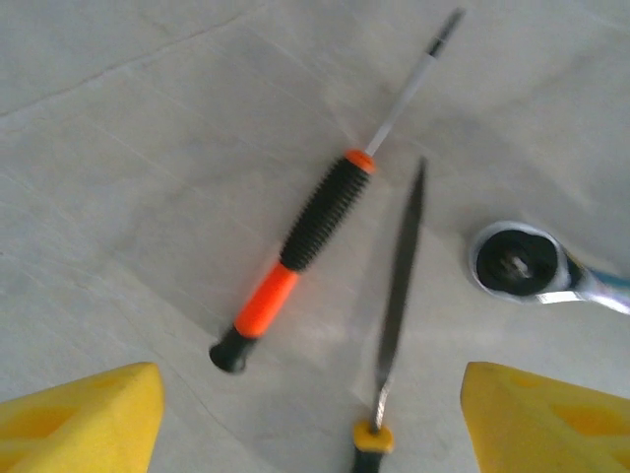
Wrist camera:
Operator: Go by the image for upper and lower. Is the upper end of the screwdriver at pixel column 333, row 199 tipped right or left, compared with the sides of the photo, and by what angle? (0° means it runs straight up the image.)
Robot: right by 34°
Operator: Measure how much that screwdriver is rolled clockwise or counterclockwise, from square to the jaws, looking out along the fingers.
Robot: clockwise by 35°
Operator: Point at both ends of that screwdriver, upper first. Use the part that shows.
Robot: column 463, row 9 and column 219, row 368
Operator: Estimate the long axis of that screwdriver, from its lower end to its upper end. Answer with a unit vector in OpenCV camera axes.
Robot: (0.56, -0.81, -0.17)
